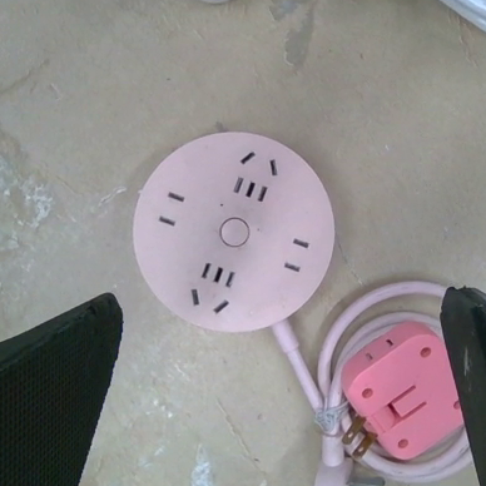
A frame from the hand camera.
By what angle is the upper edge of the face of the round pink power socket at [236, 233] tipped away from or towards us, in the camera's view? 2 degrees towards us
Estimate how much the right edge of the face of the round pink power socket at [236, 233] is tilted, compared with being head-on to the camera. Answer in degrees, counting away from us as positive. -5
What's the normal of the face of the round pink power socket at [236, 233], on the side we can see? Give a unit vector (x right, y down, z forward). [-0.07, 0.06, -1.00]
